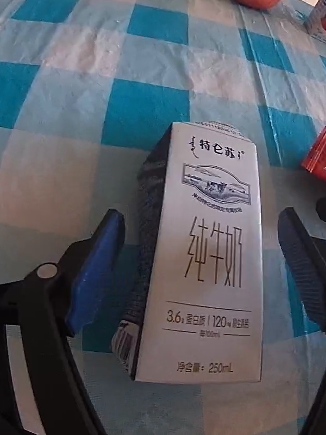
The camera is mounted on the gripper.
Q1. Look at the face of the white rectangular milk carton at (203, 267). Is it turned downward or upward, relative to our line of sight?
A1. Upward.

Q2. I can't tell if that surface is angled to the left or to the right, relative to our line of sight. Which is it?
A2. To the right.

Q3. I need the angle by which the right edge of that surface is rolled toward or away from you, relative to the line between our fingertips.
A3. 21° away from me.

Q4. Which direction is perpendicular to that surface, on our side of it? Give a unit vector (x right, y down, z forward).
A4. x=0.26, y=-0.39, z=-0.88

